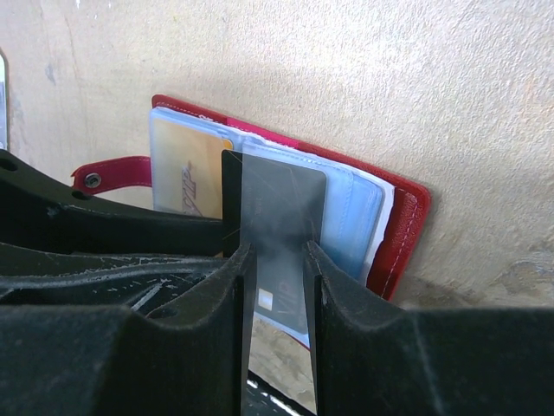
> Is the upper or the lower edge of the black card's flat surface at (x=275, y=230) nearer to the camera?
the upper edge
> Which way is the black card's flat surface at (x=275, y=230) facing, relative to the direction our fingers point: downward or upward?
upward
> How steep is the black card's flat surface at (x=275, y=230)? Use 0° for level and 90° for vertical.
6 degrees
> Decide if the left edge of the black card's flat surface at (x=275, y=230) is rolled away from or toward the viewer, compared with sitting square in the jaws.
away from the viewer
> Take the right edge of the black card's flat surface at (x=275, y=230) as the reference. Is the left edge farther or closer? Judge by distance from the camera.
farther
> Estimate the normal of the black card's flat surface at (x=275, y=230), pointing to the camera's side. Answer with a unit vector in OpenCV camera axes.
[-0.54, 0.32, -0.78]
